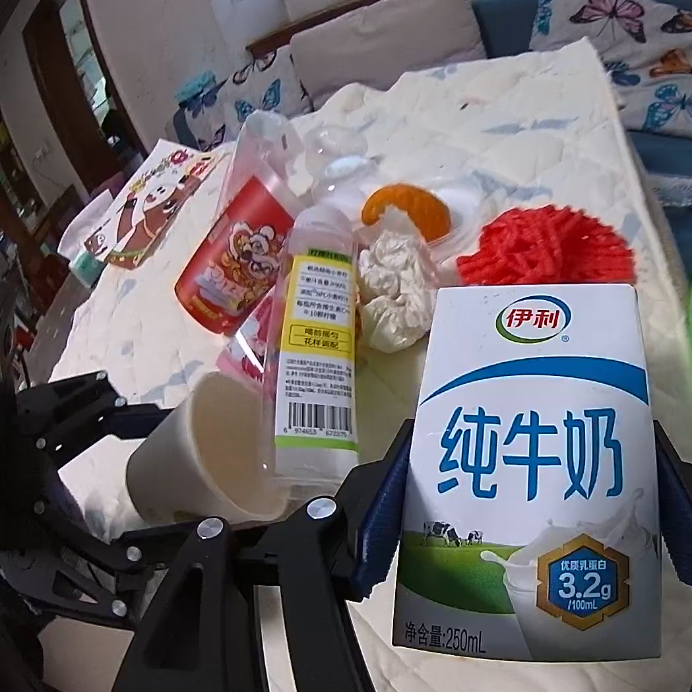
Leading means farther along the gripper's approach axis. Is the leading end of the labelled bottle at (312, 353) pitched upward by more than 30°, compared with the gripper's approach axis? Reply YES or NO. YES
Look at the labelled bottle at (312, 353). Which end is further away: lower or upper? Upper
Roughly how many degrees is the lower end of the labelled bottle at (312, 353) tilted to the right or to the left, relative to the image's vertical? Left by 2°
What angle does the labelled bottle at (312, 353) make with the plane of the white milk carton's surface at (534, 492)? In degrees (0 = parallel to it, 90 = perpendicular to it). 4°
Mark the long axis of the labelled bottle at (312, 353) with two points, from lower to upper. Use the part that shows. (316, 503) and (329, 203)
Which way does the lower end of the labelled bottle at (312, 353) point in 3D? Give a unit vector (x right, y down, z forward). [-0.01, 0.88, -0.48]
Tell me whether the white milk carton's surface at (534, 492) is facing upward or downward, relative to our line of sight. Up
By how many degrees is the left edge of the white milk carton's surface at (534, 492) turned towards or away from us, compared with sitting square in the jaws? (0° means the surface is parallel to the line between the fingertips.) Away by 5°
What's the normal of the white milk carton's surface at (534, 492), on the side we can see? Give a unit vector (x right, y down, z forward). [-0.45, -0.50, -0.74]
